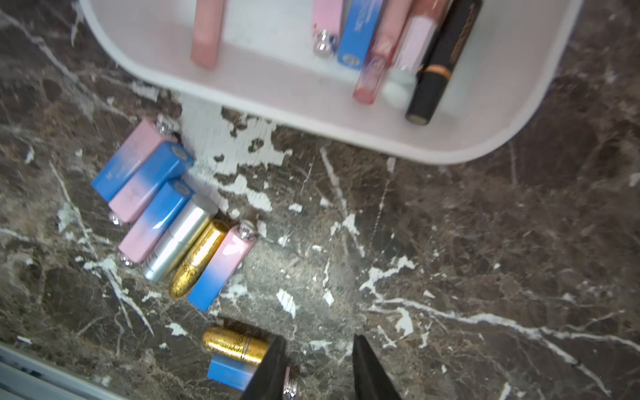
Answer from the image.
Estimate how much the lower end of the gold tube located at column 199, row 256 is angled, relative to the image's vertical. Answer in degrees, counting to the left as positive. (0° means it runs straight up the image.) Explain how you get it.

Ends: lower column 173, row 297; upper column 221, row 221
Result: 33

